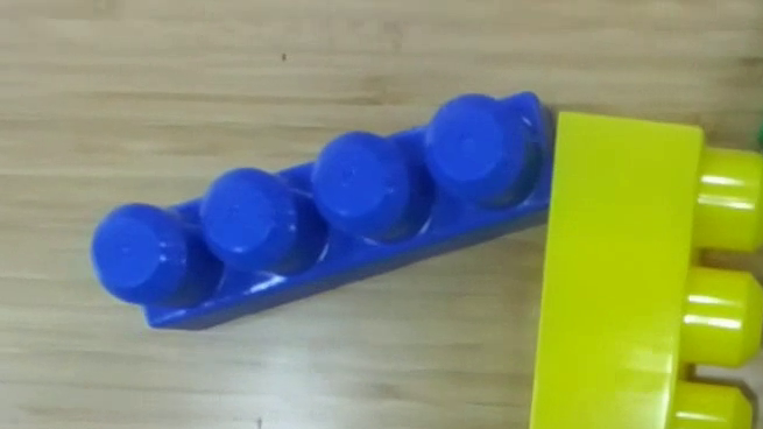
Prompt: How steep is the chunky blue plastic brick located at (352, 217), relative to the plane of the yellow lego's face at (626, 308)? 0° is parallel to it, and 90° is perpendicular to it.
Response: 2 degrees

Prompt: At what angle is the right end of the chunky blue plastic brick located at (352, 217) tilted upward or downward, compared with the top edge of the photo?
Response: 18 degrees up

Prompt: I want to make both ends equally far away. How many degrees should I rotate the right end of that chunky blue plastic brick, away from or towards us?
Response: Turn it 25 degrees away from us

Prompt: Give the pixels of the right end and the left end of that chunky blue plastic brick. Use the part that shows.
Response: (559, 149) and (109, 297)

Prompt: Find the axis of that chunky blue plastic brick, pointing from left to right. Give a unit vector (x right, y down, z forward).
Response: [0.86, -0.34, -0.37]

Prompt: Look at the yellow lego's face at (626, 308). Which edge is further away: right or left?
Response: Left

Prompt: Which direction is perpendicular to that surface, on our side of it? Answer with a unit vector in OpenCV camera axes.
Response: [-0.40, -0.14, -0.91]

